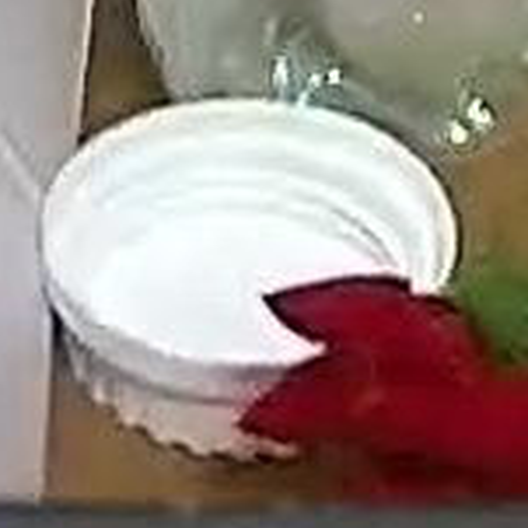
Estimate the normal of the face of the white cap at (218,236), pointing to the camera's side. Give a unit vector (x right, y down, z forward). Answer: [0.04, -0.64, -0.77]
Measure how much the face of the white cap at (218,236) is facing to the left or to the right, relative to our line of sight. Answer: right by 2 degrees
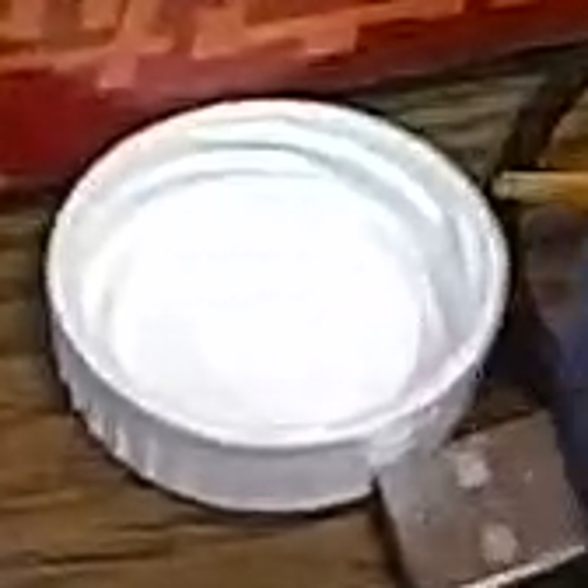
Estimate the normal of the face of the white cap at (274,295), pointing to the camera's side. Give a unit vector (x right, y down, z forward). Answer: [0.06, -0.59, -0.81]
